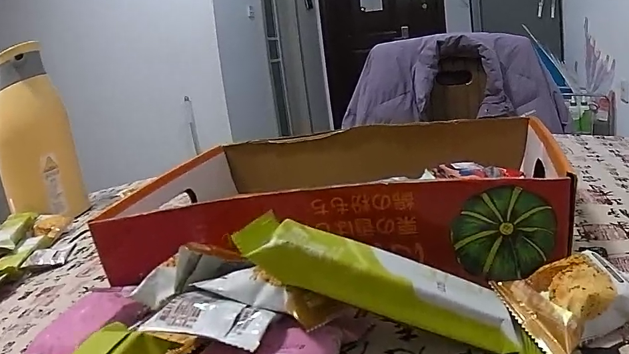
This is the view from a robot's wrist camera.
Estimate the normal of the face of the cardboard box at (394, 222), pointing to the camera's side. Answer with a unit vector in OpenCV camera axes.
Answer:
(-0.28, 0.32, -0.90)
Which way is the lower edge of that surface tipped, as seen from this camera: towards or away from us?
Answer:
Away from us.
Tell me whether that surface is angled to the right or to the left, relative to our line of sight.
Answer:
To the left.
